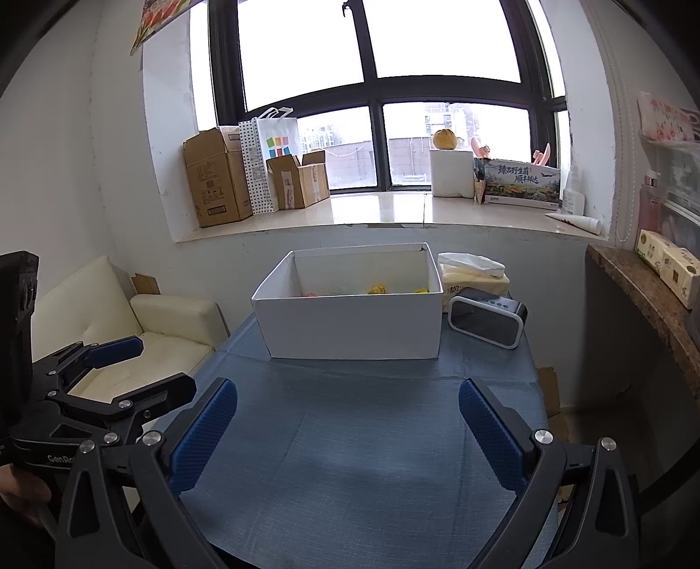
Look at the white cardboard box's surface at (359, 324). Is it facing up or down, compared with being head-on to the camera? Down
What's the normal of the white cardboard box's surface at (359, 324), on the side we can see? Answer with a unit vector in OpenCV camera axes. (-0.13, 0.47, -0.88)
